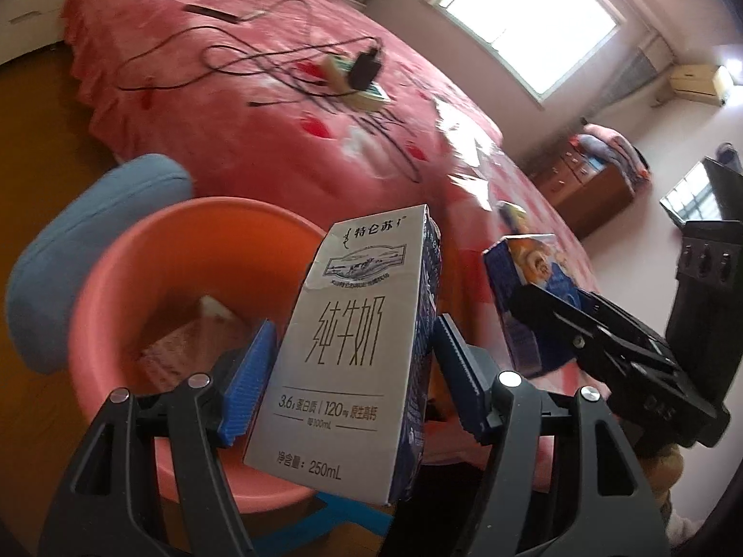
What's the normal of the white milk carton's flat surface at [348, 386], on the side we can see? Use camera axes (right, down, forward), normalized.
[-0.33, -0.50, -0.80]
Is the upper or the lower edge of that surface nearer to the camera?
the lower edge
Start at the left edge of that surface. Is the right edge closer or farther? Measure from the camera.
closer
